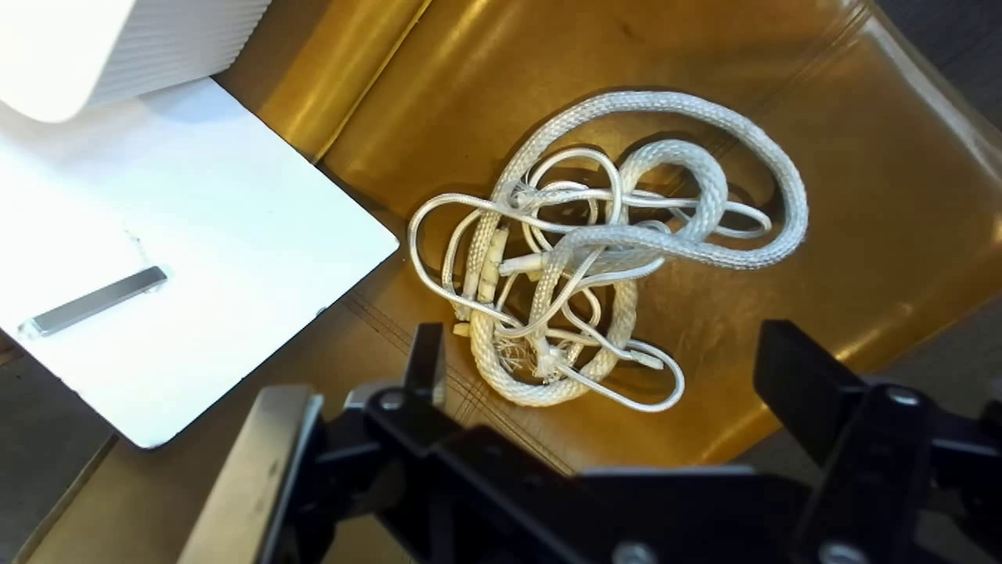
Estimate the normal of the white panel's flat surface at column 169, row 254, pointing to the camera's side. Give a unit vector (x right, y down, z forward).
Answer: x=0.50, y=-0.58, z=-0.64
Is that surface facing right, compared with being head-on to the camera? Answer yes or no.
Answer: Yes.
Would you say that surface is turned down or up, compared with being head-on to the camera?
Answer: Up.
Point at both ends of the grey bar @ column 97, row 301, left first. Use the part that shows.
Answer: column 19, row 336 and column 165, row 271
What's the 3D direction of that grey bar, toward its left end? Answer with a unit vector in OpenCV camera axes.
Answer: x=-0.47, y=0.43, z=-0.77
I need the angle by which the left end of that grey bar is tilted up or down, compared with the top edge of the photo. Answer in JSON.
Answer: {"direction": "down", "degrees": 24}
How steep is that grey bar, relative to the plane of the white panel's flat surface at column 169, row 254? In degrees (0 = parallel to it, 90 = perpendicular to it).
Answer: 0°.
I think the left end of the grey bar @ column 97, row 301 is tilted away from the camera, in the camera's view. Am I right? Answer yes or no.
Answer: No.
